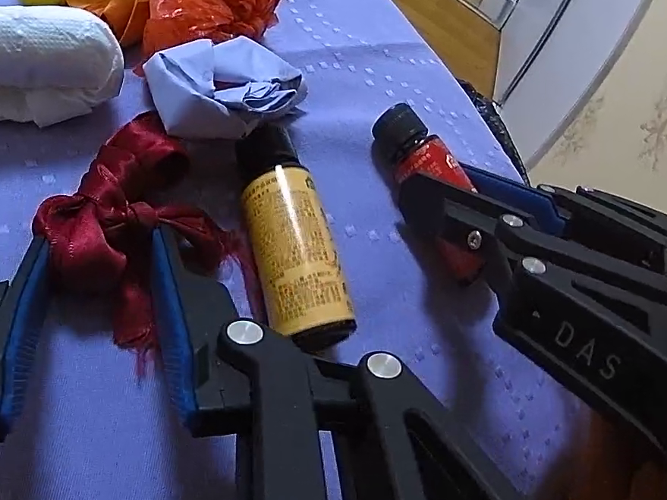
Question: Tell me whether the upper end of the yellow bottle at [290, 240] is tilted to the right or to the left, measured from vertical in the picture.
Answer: left

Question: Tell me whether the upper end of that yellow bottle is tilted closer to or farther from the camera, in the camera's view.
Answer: farther

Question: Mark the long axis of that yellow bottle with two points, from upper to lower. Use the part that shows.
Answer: [256, 127] and [317, 354]

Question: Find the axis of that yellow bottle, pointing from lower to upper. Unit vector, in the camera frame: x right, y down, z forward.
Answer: x=-0.30, y=-0.88, z=0.38

